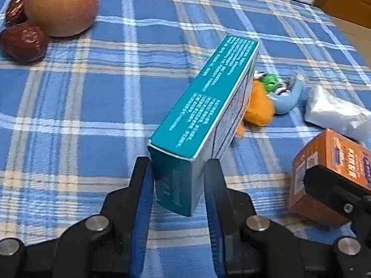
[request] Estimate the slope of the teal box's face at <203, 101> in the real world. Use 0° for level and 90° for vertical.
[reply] 13°
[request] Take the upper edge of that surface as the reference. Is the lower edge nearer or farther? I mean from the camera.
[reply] Nearer
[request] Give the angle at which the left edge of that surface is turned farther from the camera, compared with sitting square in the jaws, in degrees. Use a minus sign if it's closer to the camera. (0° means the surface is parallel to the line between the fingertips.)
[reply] 2
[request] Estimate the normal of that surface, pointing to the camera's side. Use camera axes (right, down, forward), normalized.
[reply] (-0.01, -0.64, -0.77)
